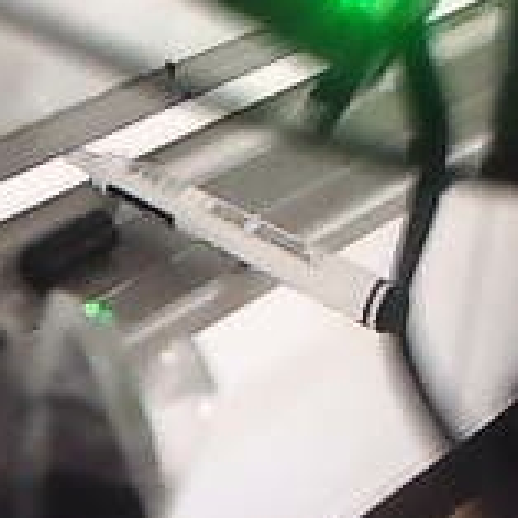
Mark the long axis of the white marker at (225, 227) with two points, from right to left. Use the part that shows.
(385, 308) and (71, 149)

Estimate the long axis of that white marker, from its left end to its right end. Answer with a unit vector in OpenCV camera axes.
(0.82, 0.39, -0.41)

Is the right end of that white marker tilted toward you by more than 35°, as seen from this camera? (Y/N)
N

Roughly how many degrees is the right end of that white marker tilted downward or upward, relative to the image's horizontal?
Down by 27°

